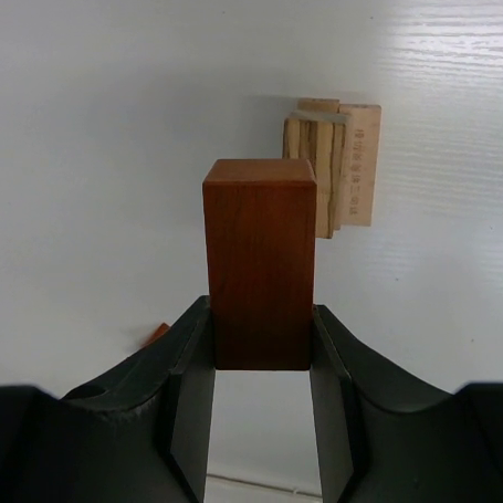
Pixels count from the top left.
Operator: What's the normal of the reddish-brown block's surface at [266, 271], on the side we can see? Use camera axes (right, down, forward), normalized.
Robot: x=-0.03, y=0.39, z=-0.92
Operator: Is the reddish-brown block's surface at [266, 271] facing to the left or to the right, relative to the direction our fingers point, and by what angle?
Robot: 0 degrees.
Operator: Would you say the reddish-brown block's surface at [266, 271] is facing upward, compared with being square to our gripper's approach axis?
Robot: Yep.
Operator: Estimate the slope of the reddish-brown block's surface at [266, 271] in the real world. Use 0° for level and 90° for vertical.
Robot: 12 degrees.
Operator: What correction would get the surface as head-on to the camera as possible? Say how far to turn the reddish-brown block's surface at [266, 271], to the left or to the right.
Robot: 0 degrees.
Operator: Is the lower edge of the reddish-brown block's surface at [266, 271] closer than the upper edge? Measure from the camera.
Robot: Nope.
